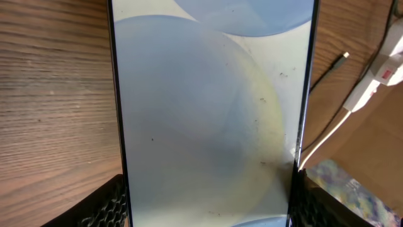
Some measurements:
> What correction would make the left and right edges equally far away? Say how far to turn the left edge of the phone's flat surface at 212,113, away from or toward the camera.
Turn it 5 degrees away from the camera
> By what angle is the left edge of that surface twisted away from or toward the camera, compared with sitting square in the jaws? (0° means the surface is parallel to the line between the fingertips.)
3 degrees toward
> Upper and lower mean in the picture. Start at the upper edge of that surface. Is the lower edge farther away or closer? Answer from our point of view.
Farther away
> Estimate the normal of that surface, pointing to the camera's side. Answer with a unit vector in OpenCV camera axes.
x=0.04, y=0.28, z=-0.96
